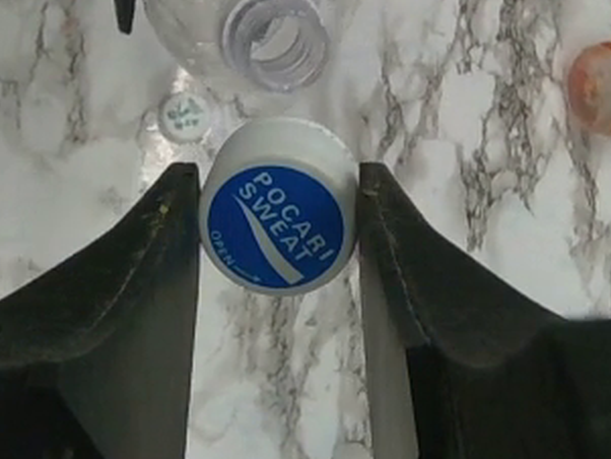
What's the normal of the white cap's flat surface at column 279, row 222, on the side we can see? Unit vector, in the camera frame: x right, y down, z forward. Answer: x=-0.07, y=0.44, z=-0.90
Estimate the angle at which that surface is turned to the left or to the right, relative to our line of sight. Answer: to the left by 6°
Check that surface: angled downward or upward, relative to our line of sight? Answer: downward
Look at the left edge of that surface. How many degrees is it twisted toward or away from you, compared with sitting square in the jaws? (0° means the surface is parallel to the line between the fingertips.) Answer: away from me by 4°
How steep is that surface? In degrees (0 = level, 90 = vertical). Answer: 35°
